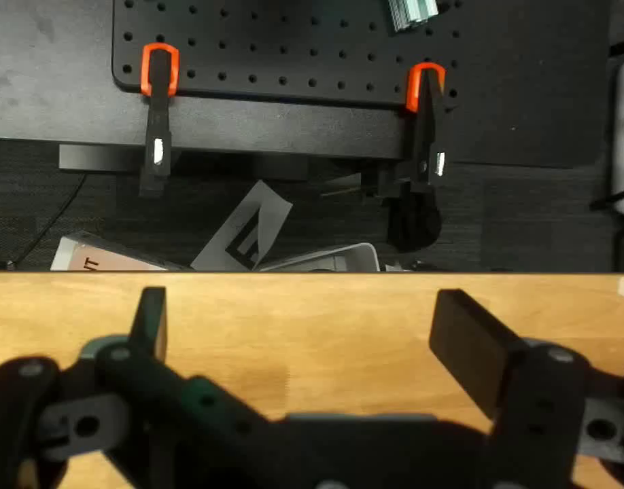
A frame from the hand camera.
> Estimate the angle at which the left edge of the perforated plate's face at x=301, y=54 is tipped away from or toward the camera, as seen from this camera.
Toward the camera by 19°
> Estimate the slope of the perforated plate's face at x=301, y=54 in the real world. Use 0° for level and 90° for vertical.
2°
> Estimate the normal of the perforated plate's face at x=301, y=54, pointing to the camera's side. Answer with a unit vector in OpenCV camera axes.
(0.34, 0.00, -0.94)
